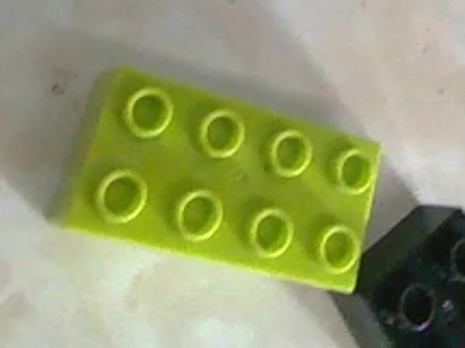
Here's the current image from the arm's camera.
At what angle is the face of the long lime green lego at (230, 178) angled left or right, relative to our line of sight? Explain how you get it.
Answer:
Normal (right, down, forward): (0.34, -0.02, -0.94)
Result: Right by 20°.
